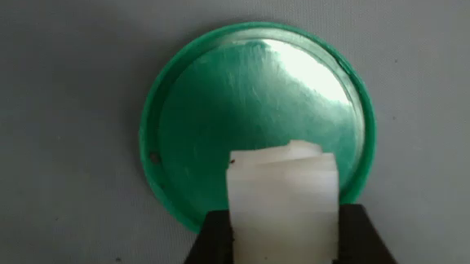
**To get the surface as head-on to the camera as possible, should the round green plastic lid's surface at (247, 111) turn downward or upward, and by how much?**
Turn it upward by 13°

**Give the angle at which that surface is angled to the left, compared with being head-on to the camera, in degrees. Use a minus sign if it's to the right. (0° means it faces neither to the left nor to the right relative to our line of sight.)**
-2

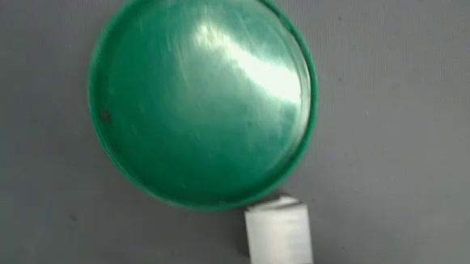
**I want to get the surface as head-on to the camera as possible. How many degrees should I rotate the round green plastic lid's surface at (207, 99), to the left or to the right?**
Turn it to the right by 9°

